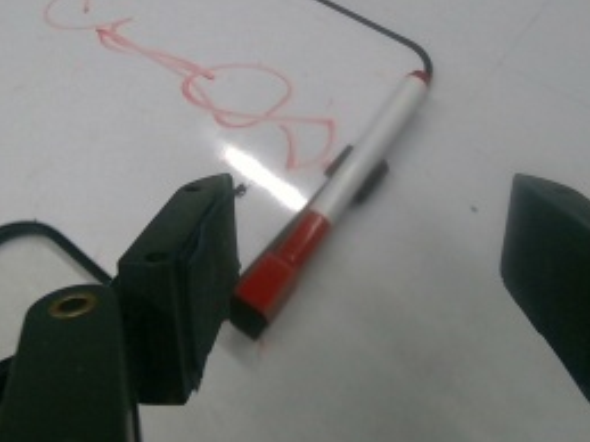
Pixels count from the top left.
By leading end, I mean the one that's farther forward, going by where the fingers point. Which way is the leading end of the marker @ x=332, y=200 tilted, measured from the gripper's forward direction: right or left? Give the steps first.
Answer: Ends: upper x=427, y=74; lower x=236, y=326
Axis, lower to upper (right, down, forward): x=0.57, y=-0.73, z=0.37
Fingers: x=0.06, y=-0.36, z=0.93
Result: right
